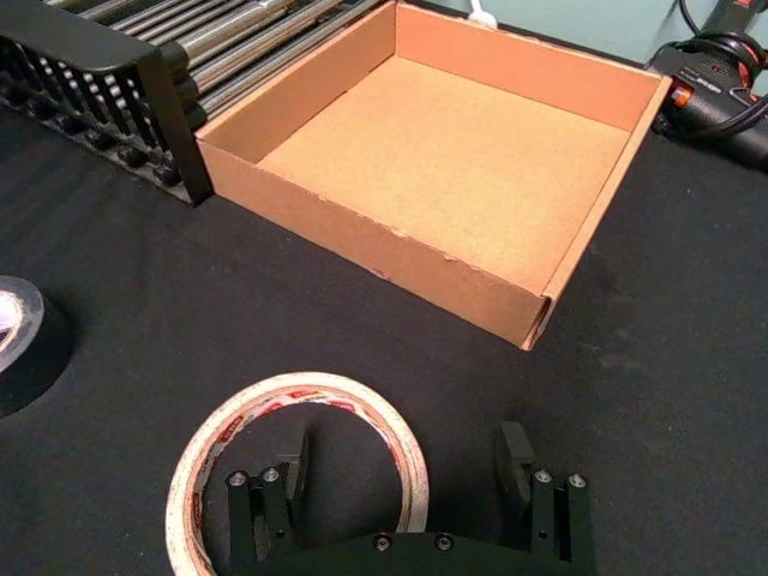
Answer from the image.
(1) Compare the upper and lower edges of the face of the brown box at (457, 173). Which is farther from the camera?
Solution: Upper.
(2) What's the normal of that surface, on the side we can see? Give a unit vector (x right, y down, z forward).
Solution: x=-0.01, y=-0.61, z=-0.80
